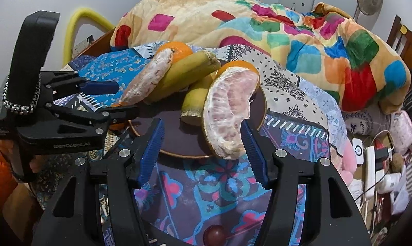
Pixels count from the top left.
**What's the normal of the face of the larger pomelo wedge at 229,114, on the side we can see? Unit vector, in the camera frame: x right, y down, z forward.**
(0.03, -0.36, -0.93)

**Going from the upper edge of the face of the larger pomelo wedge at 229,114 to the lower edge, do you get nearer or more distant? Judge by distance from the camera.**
nearer

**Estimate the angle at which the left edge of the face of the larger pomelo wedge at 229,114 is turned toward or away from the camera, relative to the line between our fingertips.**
0 degrees

